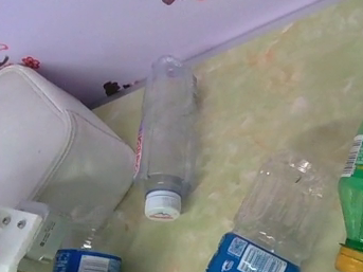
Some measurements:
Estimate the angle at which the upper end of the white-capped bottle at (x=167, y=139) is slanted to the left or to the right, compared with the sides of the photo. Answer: right by 2 degrees
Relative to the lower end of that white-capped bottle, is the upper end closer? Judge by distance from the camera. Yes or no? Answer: no
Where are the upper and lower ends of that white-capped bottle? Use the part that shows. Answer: (x=170, y=57) and (x=165, y=220)
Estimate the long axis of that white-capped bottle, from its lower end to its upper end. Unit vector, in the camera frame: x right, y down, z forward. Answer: (0.02, -0.84, 0.54)
